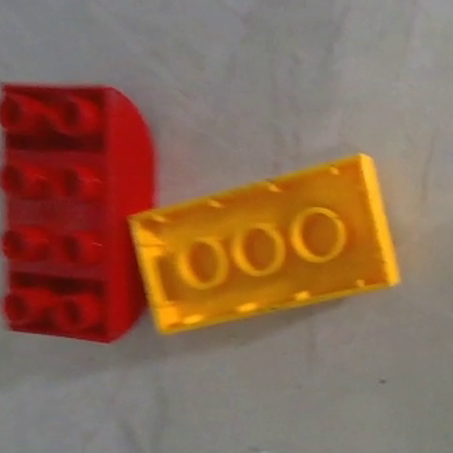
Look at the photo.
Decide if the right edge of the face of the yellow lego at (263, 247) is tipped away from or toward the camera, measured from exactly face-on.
toward

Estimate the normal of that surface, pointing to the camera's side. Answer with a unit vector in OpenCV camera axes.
x=-0.50, y=0.06, z=-0.87

